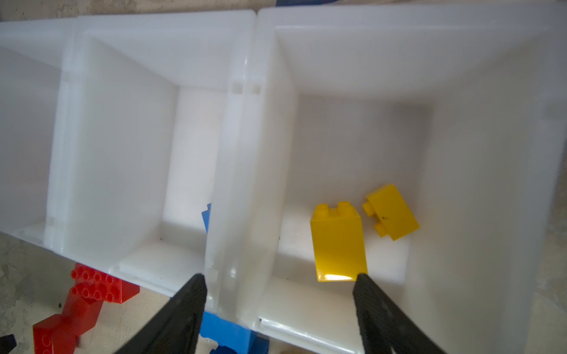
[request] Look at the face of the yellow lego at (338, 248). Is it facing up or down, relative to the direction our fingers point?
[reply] up
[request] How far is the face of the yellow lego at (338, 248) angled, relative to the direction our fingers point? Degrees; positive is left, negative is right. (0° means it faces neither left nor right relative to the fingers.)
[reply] 15
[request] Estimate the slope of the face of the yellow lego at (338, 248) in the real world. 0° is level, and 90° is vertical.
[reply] 2°
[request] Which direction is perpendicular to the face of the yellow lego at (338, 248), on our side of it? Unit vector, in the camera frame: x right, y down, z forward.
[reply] [-0.21, 0.00, -0.98]
